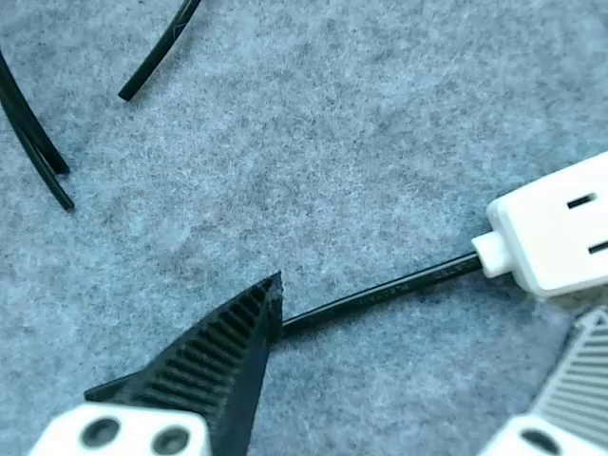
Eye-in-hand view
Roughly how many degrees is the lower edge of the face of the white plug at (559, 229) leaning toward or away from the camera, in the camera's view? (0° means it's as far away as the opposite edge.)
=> Toward by 2°
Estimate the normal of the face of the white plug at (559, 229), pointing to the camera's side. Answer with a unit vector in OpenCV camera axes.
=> x=-0.22, y=-0.03, z=-0.98
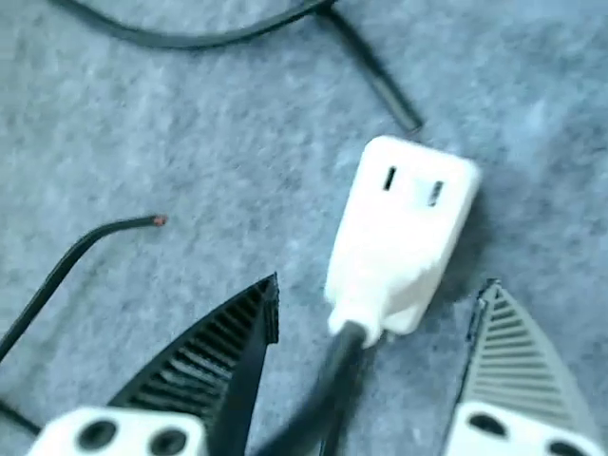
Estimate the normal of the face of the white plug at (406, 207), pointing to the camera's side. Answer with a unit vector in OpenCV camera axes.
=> x=-0.32, y=0.10, z=-0.94
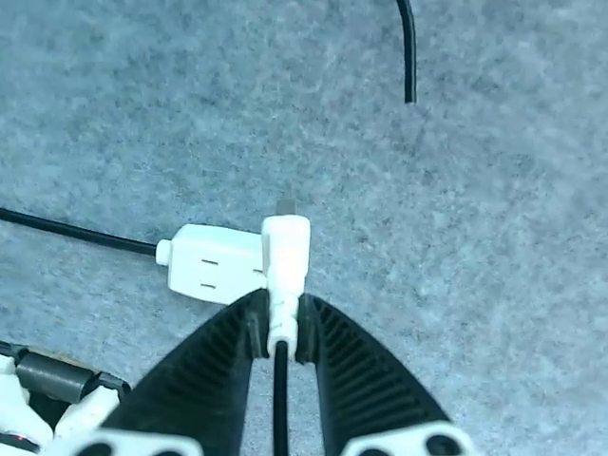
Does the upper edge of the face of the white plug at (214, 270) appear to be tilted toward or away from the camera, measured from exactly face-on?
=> Toward
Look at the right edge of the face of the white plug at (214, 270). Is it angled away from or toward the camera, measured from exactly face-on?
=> Toward
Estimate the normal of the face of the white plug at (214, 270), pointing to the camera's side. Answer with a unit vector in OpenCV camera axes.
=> x=-0.07, y=0.37, z=-0.93
